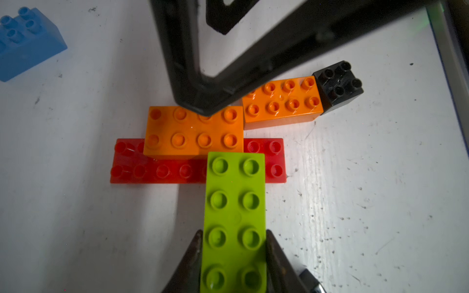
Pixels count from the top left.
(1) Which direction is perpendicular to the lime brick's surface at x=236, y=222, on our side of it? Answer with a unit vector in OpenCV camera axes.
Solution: (0.04, -0.25, -0.97)
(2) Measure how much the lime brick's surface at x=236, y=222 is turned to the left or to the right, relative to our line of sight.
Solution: 3 degrees right
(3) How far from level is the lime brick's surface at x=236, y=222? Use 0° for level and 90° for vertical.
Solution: 2 degrees
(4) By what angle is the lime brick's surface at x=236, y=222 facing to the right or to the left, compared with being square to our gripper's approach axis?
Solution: 3 degrees right
